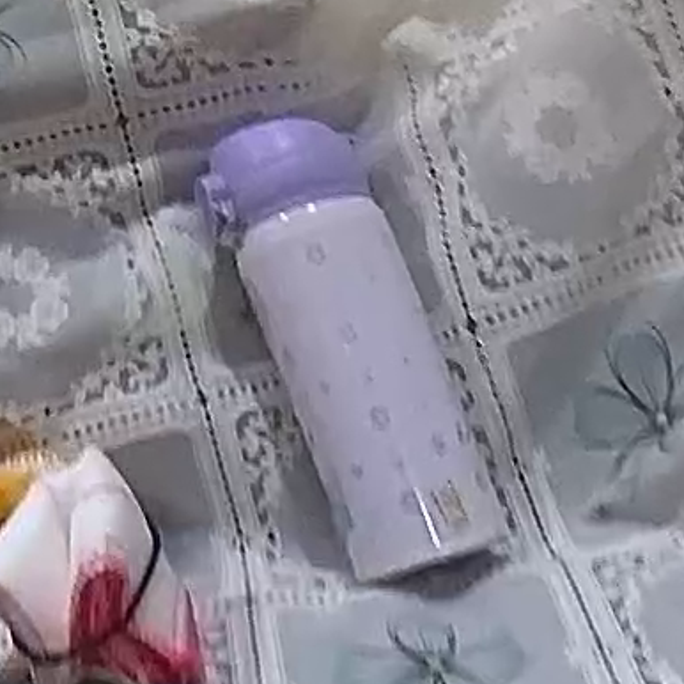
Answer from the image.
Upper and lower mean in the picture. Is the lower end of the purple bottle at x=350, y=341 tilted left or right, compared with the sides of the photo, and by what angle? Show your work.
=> Ends: lower x=431, y=565; upper x=261, y=122
Result: Right by 21 degrees.
